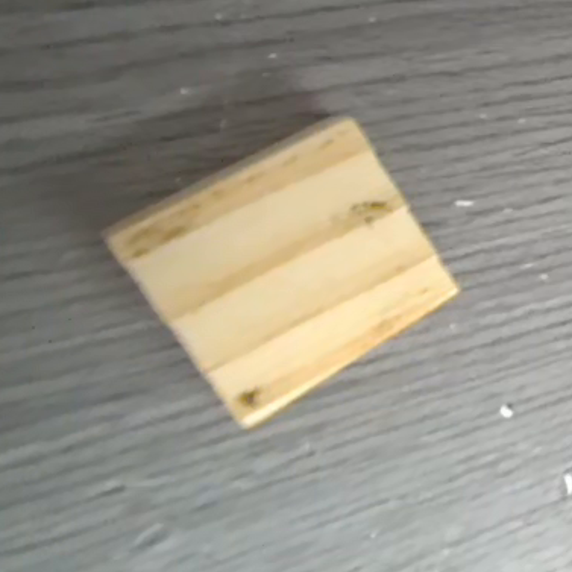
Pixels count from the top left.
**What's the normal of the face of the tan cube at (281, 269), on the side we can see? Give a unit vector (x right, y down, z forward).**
[0.14, 0.11, -0.98]

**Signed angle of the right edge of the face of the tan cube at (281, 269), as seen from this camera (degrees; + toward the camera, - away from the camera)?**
-8

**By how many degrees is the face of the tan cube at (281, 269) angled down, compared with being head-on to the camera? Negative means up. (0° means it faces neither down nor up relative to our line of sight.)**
6

